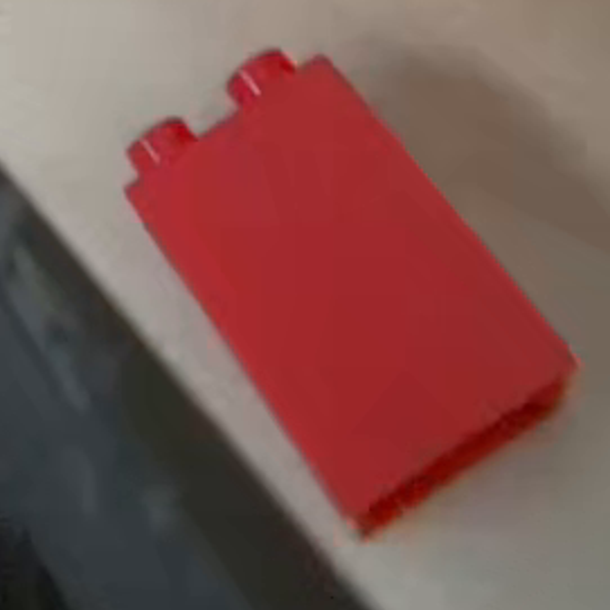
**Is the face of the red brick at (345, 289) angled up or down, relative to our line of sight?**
up

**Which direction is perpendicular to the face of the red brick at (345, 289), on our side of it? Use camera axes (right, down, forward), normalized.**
x=-0.03, y=-0.15, z=-0.99

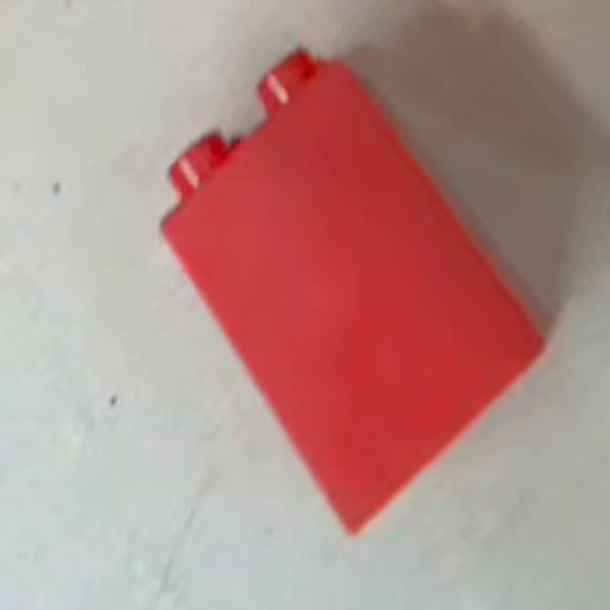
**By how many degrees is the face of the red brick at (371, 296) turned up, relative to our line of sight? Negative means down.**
-4

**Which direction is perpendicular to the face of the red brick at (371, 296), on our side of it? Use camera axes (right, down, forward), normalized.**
x=-0.17, y=0.07, z=-0.98

